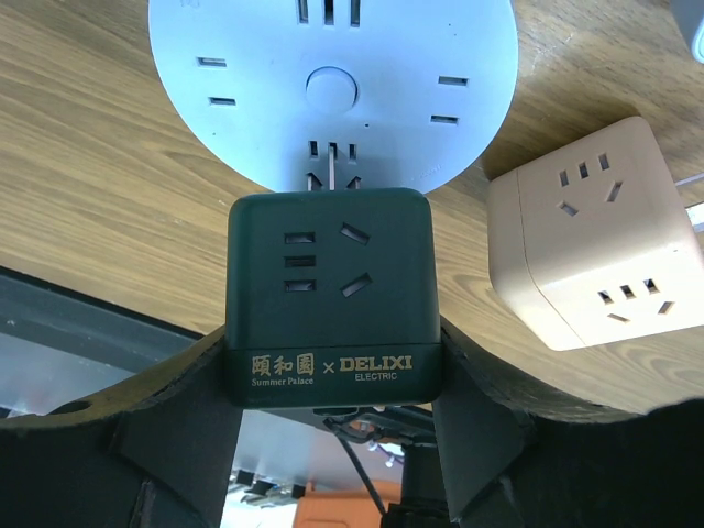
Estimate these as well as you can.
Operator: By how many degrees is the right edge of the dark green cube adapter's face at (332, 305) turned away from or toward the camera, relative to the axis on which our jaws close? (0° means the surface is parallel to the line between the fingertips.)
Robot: 0 degrees
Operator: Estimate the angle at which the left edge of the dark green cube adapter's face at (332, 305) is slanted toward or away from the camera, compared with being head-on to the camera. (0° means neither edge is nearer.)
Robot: 4 degrees away from the camera
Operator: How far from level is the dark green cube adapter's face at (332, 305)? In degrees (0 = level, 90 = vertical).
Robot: 66 degrees
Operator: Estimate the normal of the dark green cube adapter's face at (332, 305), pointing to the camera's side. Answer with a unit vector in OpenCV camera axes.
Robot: [-0.02, -0.23, -0.97]
